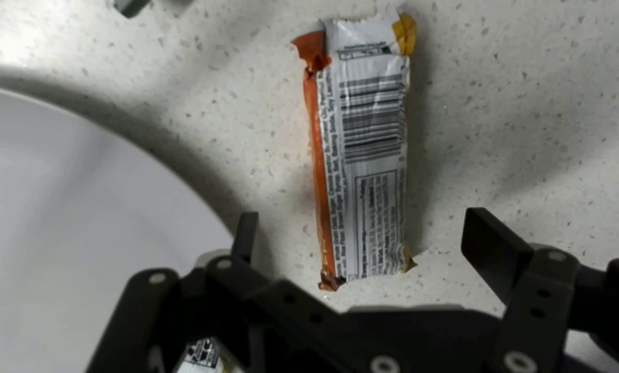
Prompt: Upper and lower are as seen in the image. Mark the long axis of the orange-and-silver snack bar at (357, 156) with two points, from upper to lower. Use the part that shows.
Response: (352, 13) and (363, 292)

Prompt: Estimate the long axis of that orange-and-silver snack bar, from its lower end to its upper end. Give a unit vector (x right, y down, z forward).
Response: x=-0.08, y=-0.92, z=-0.37

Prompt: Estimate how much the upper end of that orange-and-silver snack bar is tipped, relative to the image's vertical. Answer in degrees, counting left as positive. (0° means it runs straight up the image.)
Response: 2

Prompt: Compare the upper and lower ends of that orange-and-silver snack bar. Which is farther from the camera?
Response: lower

